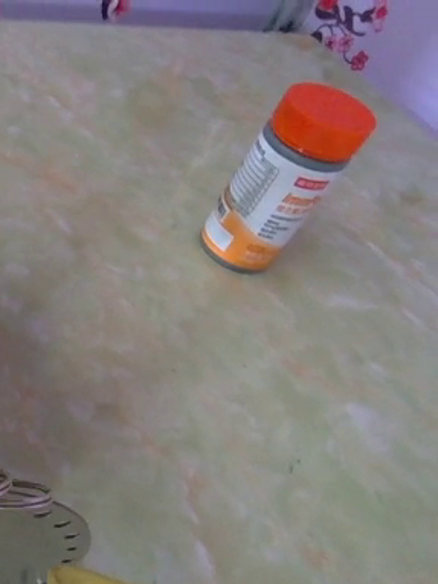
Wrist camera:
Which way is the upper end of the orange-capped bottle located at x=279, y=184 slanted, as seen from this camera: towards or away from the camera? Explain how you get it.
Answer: Ends: upper x=344, y=91; lower x=224, y=264
Axis, lower to upper (right, down, forward): x=0.45, y=-0.69, z=-0.56
Result: towards
